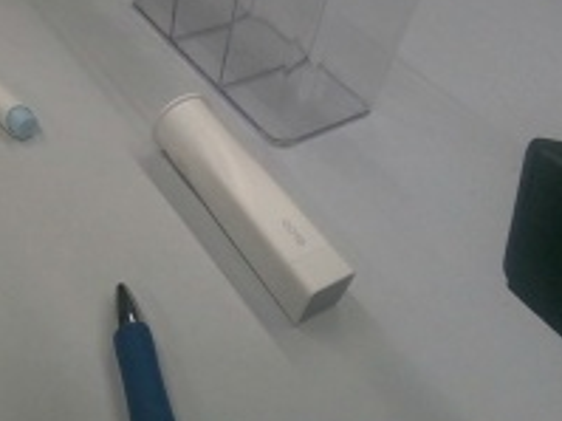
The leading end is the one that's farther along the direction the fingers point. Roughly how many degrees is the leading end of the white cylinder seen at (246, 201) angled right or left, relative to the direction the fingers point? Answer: 34 degrees left
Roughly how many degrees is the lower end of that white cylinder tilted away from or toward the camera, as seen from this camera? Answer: 24 degrees toward
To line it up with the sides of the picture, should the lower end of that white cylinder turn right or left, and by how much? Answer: Turn it 39 degrees left
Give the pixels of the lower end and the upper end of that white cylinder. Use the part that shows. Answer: (330, 306) and (169, 103)
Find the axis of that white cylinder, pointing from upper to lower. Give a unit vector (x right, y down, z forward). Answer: (0.59, 0.73, -0.35)
